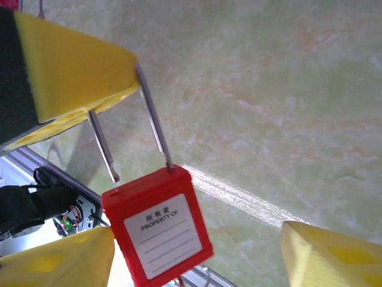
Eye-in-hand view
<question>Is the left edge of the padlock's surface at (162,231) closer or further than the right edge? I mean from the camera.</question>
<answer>closer</answer>
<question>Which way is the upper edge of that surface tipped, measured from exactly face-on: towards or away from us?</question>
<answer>towards</answer>
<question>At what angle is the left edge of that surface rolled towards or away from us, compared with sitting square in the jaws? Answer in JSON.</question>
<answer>{"direction": "towards", "degrees": 18}</answer>
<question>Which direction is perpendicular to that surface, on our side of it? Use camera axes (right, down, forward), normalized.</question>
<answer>(0.29, 0.08, -0.95)</answer>
